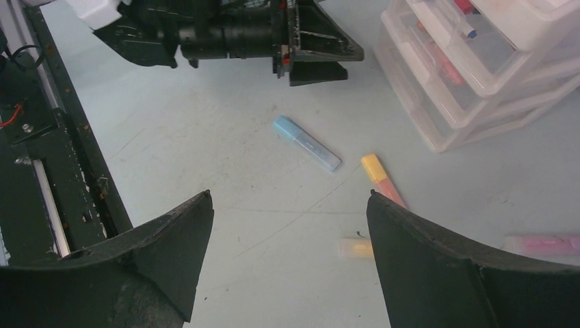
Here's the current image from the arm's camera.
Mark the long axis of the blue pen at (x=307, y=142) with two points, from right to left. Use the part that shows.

(x=337, y=166) and (x=276, y=118)

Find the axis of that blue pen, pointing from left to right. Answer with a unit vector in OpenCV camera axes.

[0.75, 0.62, -0.23]

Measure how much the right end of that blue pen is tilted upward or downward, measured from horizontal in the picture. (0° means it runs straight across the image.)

38° downward

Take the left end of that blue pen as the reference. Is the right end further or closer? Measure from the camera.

Closer

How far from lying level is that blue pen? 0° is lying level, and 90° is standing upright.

5°

